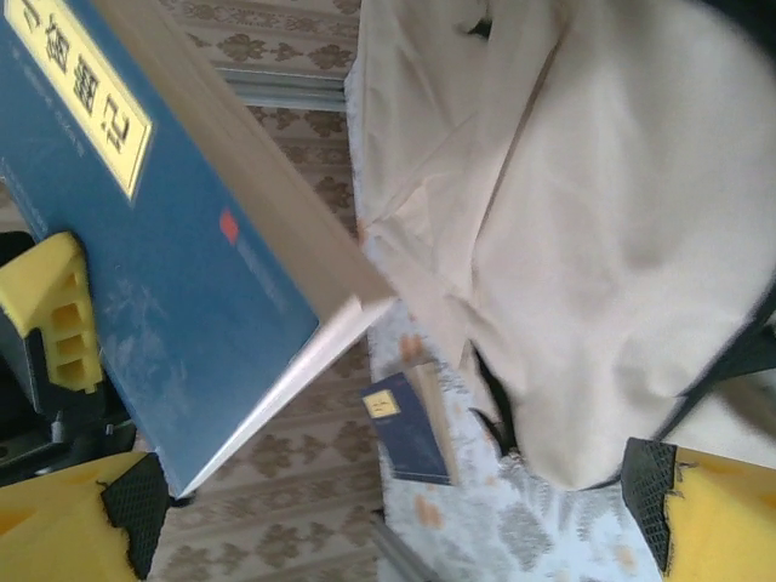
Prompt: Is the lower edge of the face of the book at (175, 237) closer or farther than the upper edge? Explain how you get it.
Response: Normal (right, down, forward): x=-0.59, y=0.24, z=-0.77
Result: farther

